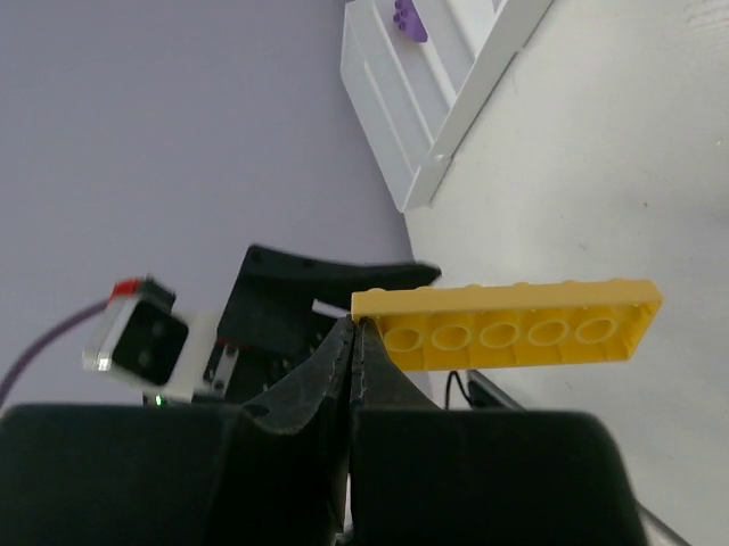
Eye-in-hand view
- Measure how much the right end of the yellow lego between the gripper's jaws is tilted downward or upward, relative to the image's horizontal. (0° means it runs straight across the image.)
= upward by 3°
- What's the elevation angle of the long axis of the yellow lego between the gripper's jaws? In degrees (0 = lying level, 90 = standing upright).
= 70°
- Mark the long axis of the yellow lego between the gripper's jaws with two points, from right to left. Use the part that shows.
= [665, 319] and [352, 336]
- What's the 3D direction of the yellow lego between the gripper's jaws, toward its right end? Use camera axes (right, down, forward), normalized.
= [1.00, -0.05, -0.04]
